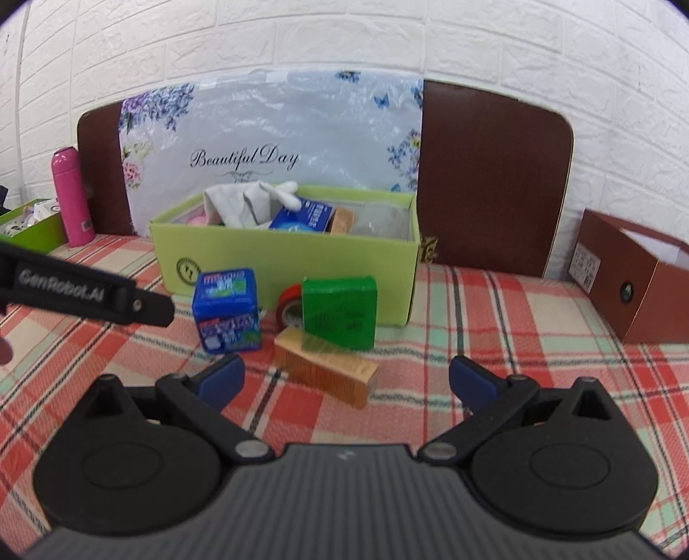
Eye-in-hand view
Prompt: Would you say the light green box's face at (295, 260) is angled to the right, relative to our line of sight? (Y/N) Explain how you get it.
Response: Normal (right, down, forward): [-0.18, 0.52, -0.83]
Result: N

